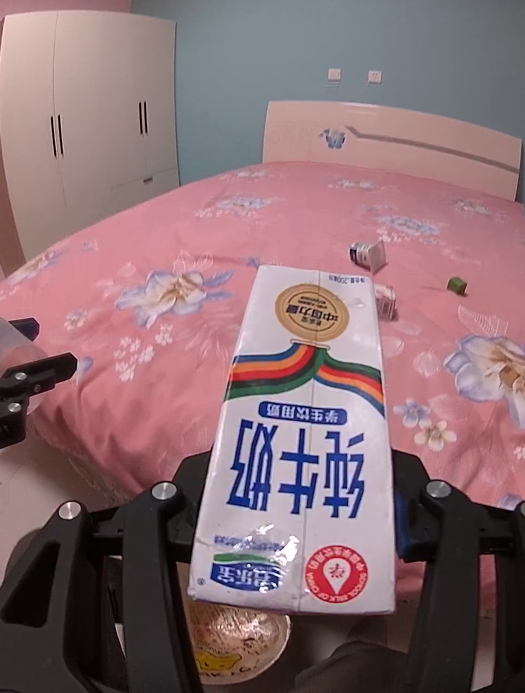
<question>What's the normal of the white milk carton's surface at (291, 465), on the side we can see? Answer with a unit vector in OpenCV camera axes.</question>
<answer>(-0.06, -0.64, -0.77)</answer>
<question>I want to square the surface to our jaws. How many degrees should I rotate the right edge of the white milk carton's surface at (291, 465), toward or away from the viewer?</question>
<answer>turn it 1 degree toward the viewer</answer>
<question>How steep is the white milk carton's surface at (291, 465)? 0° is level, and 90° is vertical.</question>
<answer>11 degrees</answer>
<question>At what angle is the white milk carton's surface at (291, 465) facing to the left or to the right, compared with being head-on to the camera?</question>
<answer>0 degrees</answer>
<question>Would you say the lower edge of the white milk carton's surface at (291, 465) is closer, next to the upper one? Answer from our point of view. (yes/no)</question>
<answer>yes</answer>
